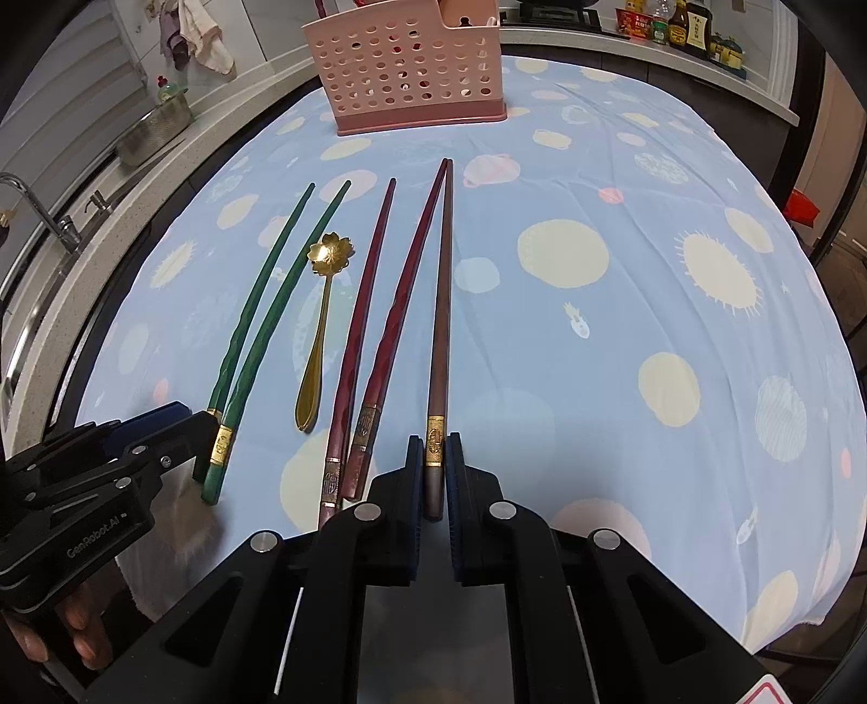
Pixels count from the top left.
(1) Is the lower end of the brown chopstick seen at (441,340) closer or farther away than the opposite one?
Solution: closer
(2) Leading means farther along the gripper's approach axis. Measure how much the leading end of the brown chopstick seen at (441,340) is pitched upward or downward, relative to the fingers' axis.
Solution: up by 47 degrees
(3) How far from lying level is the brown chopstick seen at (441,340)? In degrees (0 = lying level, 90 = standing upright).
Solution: 1 degree
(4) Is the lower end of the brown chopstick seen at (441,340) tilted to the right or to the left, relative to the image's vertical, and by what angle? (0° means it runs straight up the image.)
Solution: left by 3 degrees
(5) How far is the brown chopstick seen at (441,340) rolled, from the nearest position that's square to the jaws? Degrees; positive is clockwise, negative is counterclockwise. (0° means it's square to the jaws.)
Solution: 4
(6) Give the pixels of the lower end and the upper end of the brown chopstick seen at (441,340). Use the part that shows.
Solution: (430,521) and (450,160)
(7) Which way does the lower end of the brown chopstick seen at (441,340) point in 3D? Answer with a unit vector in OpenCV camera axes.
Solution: (-0.06, 0.86, -0.50)
